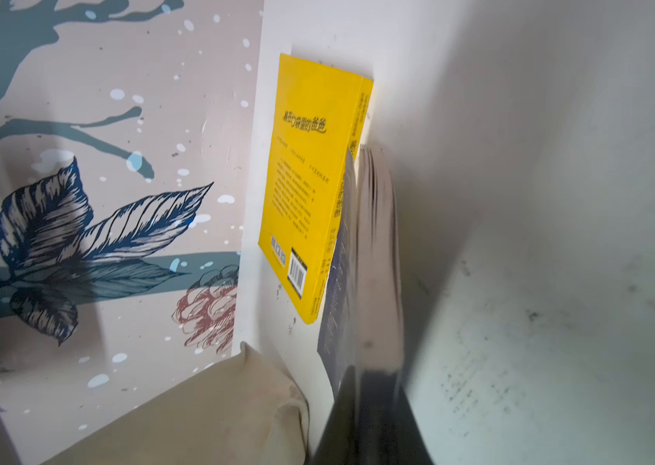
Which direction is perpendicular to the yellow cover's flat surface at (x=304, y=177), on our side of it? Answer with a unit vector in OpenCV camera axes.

(-0.85, 0.08, -0.53)

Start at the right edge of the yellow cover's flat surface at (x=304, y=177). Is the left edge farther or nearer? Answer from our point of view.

Farther

